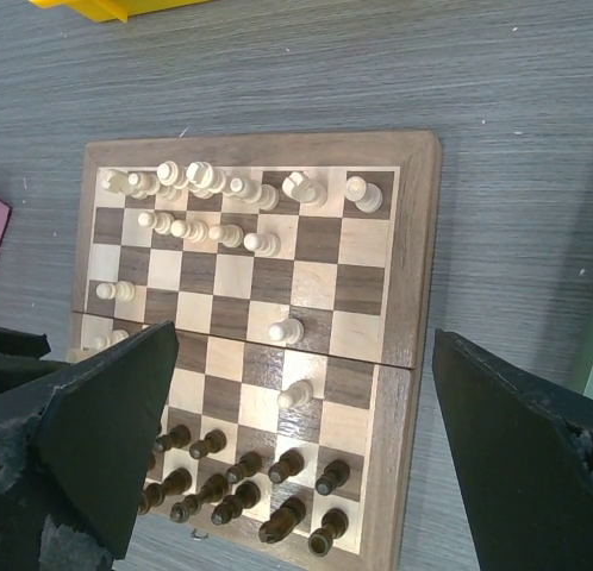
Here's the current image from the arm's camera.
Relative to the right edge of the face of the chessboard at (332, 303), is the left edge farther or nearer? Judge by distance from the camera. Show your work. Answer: Normal (right, down, forward): (-0.42, -0.02, -0.91)
Result: Farther
